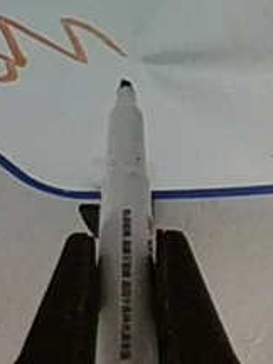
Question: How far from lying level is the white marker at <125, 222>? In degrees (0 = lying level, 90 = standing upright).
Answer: 32 deg

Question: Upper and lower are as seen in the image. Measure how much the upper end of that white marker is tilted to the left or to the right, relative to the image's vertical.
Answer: 0 deg

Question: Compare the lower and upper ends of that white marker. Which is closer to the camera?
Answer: Lower

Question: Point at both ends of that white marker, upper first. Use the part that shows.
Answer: <125, 81> and <126, 363>

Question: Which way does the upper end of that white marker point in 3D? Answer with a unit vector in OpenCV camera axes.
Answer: (-0.02, -0.64, 0.77)

